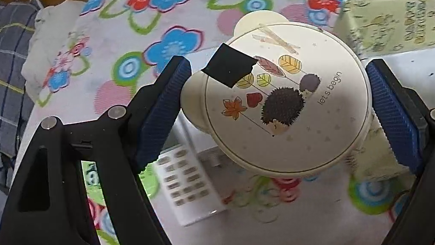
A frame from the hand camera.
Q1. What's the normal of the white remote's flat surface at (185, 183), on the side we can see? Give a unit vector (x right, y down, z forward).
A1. x=-0.20, y=-0.40, z=-0.89

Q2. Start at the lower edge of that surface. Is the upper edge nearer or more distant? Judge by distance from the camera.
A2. more distant

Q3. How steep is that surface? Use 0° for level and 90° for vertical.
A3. 0°

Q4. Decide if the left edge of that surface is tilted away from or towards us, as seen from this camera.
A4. away from us

